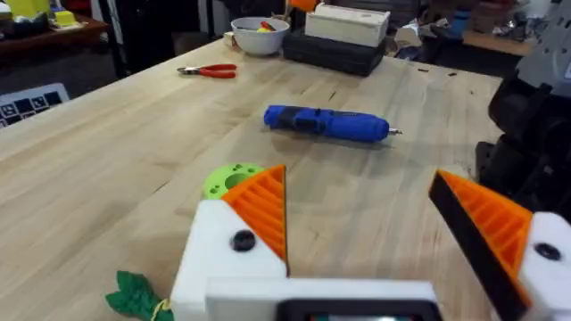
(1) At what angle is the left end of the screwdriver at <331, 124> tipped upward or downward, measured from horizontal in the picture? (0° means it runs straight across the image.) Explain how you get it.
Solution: Ends: left <264, 115>; right <401, 133>
Result: up by 7 degrees
